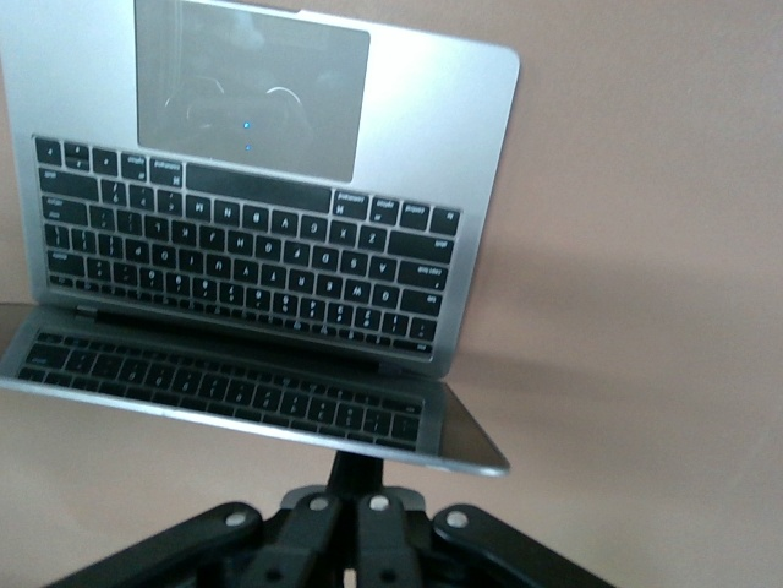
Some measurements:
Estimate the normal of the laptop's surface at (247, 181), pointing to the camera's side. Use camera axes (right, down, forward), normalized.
(-0.09, 0.33, -0.94)
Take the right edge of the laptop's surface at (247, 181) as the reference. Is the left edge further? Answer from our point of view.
yes
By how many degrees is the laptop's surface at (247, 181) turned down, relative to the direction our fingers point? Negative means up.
13
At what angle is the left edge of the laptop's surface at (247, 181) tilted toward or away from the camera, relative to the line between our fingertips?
6 degrees away from the camera
